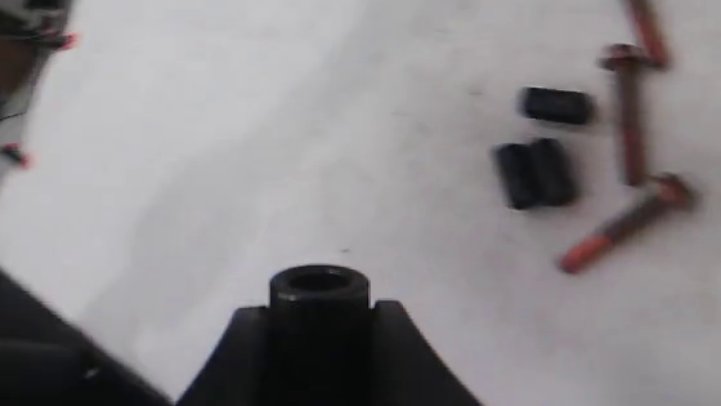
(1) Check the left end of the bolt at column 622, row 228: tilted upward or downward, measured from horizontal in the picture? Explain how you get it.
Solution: Ends: left column 561, row 268; right column 686, row 184
Result: downward
